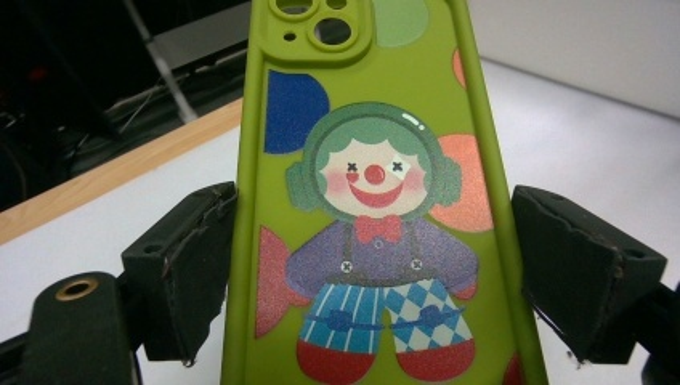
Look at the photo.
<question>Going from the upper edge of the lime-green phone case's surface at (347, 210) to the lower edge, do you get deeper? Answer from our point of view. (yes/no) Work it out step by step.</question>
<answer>Normal (right, down, forward): [0.01, -0.34, -0.94]
Result: No.</answer>
